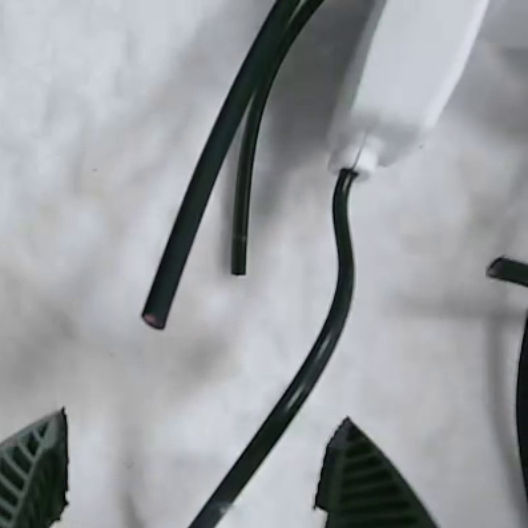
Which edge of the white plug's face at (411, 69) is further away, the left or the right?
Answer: right
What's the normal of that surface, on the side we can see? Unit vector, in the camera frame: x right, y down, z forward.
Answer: (0.12, -0.06, -0.99)
